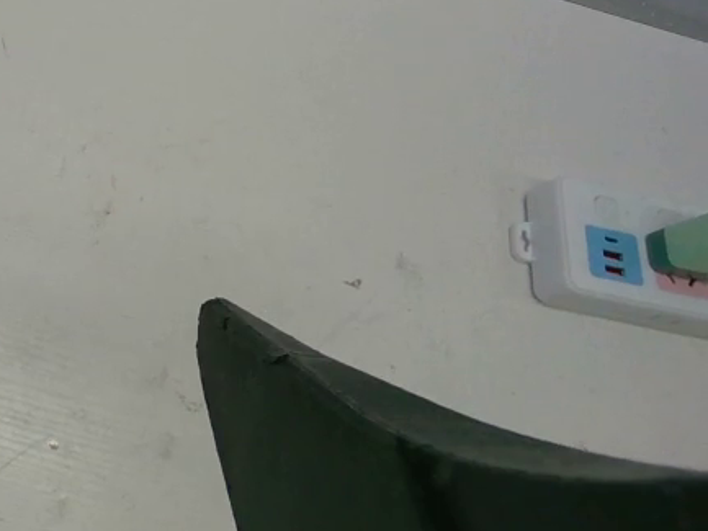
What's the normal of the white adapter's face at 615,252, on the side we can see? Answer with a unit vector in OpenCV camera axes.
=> x=0.47, y=-0.29, z=-0.83
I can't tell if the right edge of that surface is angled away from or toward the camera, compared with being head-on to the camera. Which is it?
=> Away from the camera
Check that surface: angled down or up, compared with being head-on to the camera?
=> Up
